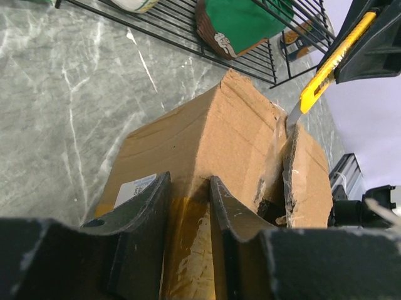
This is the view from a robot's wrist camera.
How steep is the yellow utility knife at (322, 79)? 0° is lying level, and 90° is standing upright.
32°

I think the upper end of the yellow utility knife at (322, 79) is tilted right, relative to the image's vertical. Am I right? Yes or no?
Yes

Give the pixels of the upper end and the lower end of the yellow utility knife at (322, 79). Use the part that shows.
(372, 10) and (283, 132)

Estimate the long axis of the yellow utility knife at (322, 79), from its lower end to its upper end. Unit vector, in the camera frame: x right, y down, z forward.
(0.59, -0.81, -0.01)

